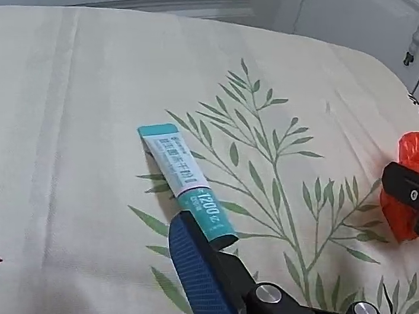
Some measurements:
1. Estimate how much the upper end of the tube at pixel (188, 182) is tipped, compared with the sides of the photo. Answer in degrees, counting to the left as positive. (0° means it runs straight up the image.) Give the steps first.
Ends: upper (149, 120); lower (225, 244)
Result: 32
